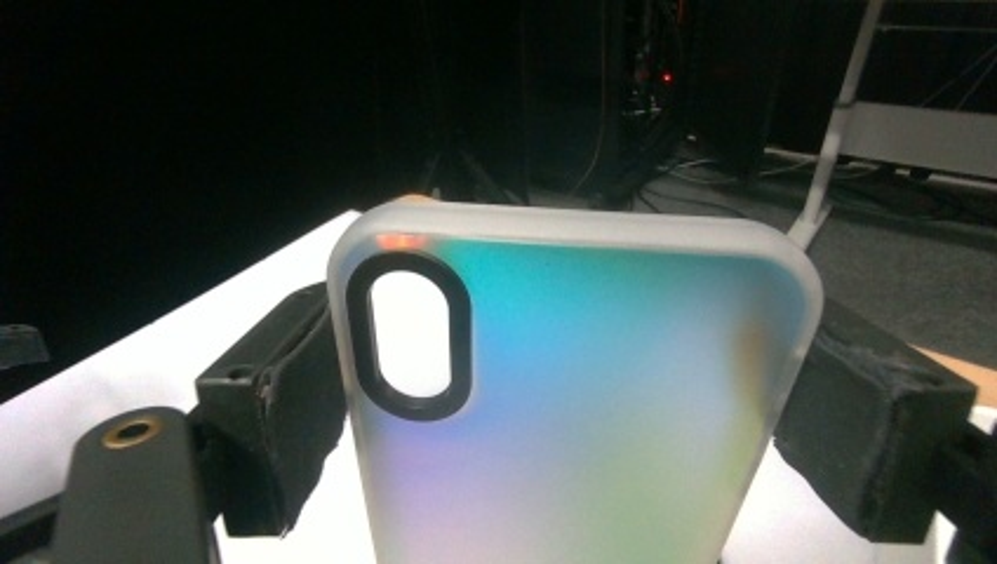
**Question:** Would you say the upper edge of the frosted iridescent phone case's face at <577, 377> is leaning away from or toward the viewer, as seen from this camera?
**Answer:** toward the viewer

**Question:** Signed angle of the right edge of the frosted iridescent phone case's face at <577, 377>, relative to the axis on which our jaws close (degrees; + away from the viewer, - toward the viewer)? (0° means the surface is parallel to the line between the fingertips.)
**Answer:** -3

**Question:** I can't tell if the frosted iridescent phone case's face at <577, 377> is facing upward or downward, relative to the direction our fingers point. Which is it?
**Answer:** downward

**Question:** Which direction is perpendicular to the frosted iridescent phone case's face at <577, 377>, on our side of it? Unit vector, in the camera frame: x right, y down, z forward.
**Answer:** [-0.04, 0.44, -0.90]

